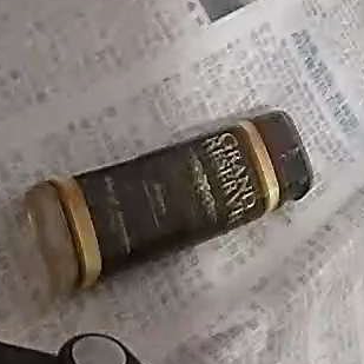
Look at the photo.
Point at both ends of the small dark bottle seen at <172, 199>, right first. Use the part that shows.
<303, 142> and <36, 246>

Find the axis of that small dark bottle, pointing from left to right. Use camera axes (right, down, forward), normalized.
x=0.71, y=-0.22, z=0.67

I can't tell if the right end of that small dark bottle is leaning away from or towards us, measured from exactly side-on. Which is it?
away

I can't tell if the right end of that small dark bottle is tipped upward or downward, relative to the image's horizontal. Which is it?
up

